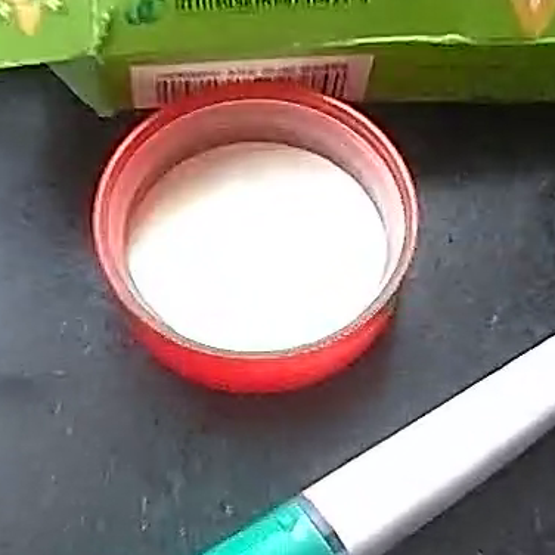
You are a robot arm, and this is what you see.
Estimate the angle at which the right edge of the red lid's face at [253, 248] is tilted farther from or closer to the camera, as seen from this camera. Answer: 2 degrees closer
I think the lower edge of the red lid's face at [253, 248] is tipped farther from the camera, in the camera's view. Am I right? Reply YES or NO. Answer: NO
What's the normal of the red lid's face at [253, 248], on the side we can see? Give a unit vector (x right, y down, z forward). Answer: (0.00, -0.43, -0.90)
